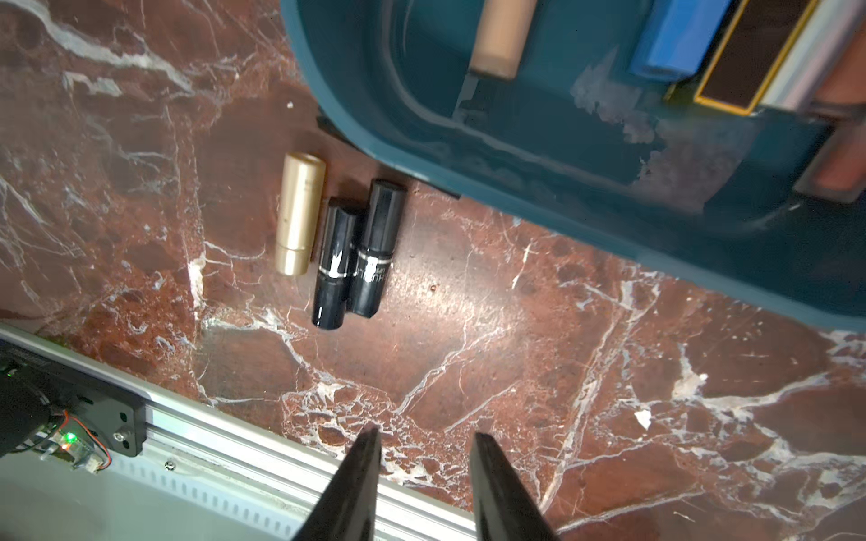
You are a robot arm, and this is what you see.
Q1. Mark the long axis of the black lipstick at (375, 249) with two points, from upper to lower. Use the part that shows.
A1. (389, 181) and (362, 316)

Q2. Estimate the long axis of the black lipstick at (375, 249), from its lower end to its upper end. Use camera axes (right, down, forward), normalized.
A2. x=0.27, y=-0.90, z=-0.35

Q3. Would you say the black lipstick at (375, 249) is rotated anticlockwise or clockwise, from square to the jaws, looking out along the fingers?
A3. clockwise

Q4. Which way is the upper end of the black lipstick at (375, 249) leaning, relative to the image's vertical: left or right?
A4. right

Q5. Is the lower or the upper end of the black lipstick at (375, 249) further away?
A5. lower

